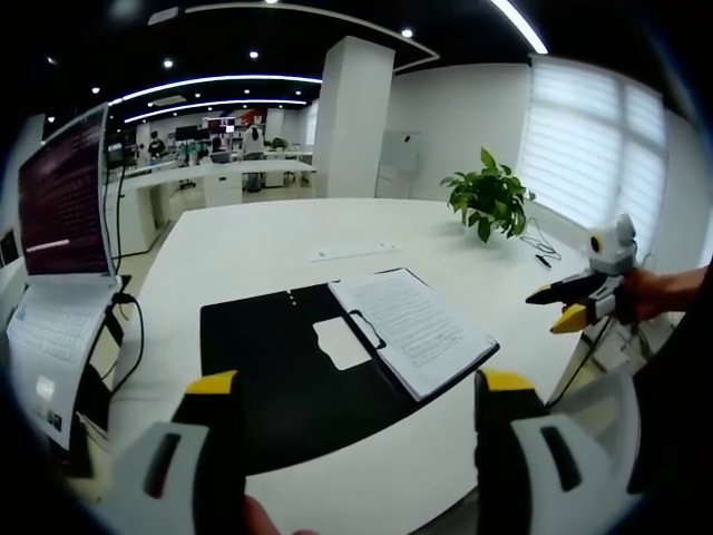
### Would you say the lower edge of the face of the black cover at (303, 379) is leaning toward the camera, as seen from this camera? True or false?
True.

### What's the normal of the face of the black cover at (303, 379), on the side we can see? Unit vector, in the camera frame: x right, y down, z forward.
[0.11, -0.86, -0.50]

